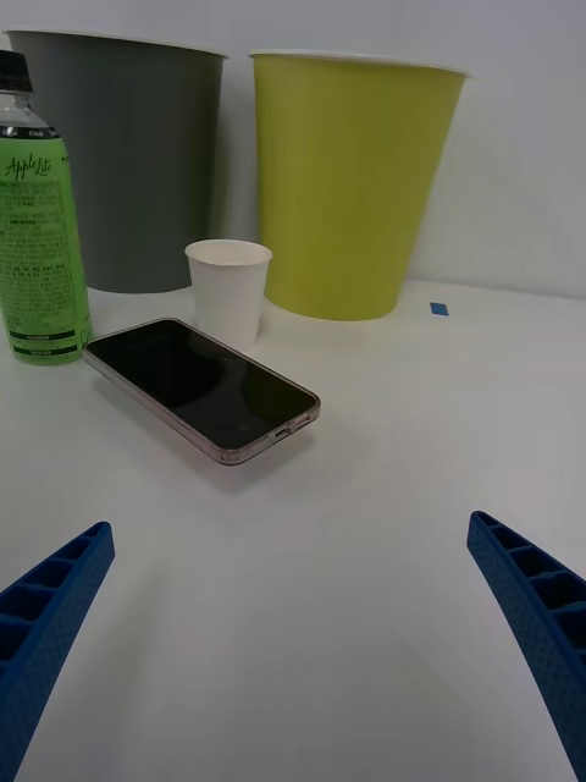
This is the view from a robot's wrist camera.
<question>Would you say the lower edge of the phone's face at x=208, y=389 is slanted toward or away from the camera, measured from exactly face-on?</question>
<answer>Toward</answer>
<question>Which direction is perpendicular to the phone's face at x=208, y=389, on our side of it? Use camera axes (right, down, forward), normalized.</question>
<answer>[0.07, -0.84, -0.53]</answer>
